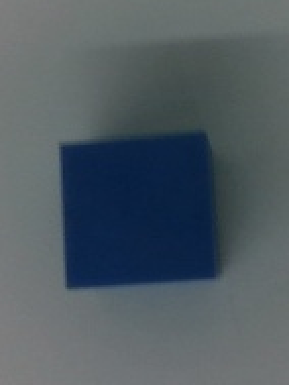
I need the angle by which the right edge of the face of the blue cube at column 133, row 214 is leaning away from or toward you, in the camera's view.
6 degrees toward
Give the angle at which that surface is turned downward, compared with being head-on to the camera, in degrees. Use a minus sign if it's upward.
-2
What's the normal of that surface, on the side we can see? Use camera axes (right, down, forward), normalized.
(-0.09, -0.05, -0.99)
